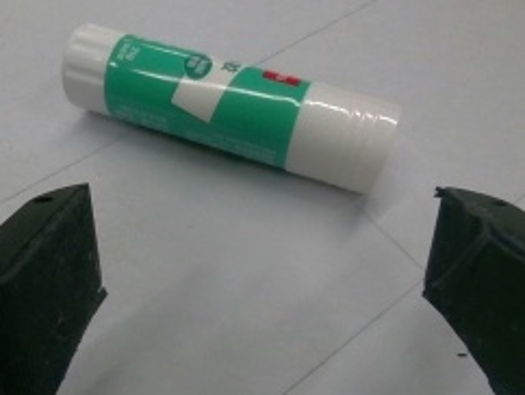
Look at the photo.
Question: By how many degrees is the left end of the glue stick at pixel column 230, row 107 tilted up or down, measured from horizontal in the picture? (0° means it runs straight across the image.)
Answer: up by 16°

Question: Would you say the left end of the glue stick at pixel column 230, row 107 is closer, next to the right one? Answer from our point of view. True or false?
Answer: false

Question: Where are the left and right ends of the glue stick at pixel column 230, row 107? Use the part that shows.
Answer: column 63, row 61 and column 388, row 152

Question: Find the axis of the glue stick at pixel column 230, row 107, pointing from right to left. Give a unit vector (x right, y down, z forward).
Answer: (-0.95, -0.30, 0.12)

